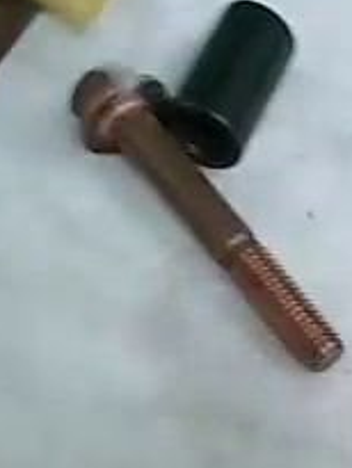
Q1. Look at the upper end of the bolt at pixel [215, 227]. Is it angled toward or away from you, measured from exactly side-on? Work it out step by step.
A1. Ends: upper [81, 76]; lower [335, 361]
Axis, lower to upper (right, down, forward): [-0.57, -0.68, 0.47]
Result: away from me

